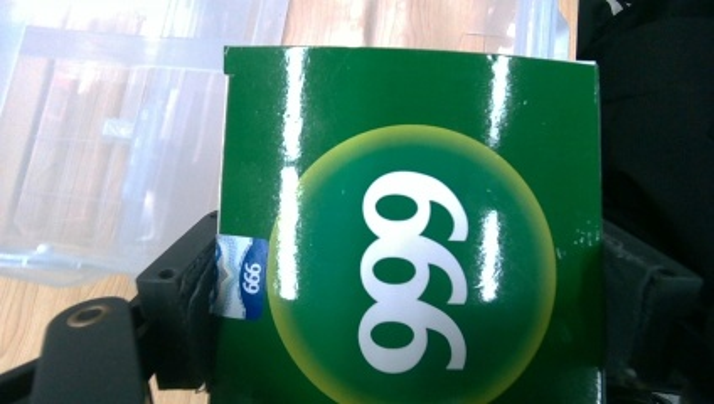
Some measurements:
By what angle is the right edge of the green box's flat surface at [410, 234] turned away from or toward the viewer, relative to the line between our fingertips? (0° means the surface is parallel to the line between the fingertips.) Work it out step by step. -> Normal (right, down, forward): x=-0.03, y=-0.03, z=-1.00
Line between the fingertips: x=1.00, y=0.00, z=0.00
Result: Toward by 2°.
